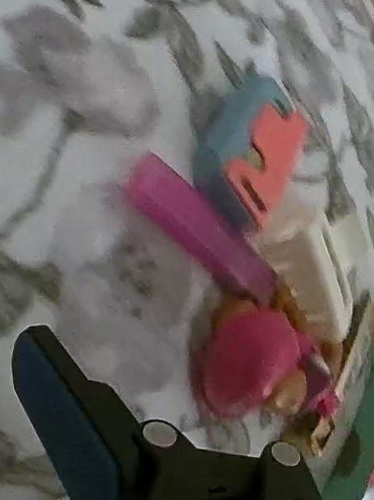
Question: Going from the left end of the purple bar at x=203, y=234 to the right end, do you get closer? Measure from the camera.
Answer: no

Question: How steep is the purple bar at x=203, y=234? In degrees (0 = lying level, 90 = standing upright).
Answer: 0 deg

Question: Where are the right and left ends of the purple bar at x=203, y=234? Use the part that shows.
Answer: x=269, y=300 and x=131, y=171

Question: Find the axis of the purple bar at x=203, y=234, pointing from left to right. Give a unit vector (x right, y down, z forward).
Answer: x=0.68, y=0.55, z=0.48

